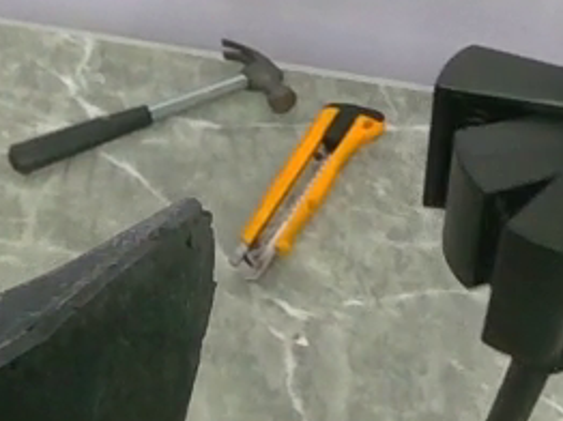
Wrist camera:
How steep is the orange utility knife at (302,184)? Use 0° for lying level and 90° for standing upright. 2 deg.
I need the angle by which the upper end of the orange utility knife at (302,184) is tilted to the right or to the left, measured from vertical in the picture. 34 deg to the right.
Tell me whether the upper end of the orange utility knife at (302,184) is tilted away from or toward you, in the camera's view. Away from me.
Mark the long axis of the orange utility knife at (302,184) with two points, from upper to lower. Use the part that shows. (361,98) and (242,273)
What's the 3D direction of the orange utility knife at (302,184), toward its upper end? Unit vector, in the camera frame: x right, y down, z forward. [0.48, -0.72, 0.50]
